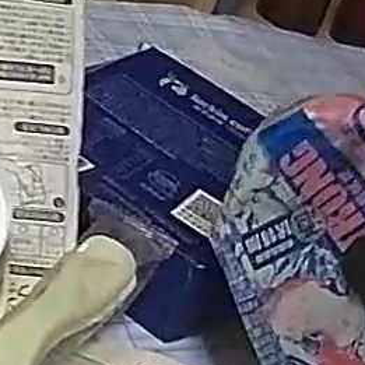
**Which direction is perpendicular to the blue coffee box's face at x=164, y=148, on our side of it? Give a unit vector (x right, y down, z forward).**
[0.38, -0.75, -0.53]

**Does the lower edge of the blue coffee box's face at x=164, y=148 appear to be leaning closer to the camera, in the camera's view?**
Yes.

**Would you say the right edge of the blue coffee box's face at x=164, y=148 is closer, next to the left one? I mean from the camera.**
No.

